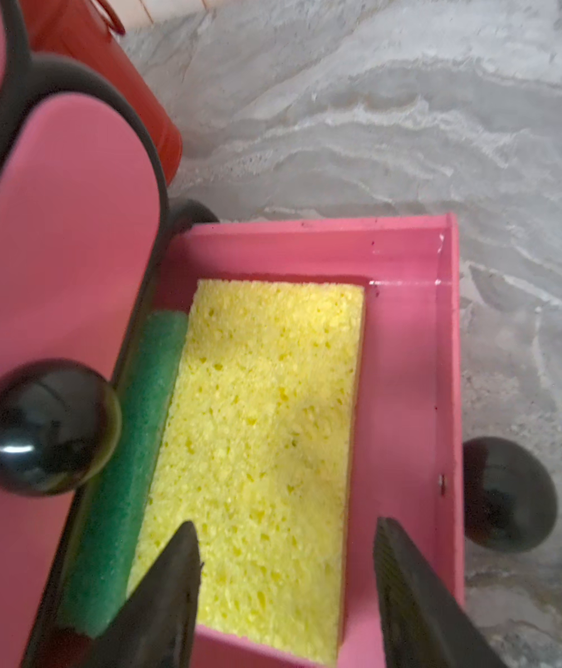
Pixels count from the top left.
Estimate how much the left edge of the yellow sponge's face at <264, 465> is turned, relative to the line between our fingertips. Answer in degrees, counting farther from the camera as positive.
13
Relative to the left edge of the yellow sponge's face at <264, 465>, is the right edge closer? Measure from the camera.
Yep
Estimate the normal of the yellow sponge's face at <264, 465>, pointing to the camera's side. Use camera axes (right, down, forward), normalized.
x=-0.25, y=-0.32, z=-0.91
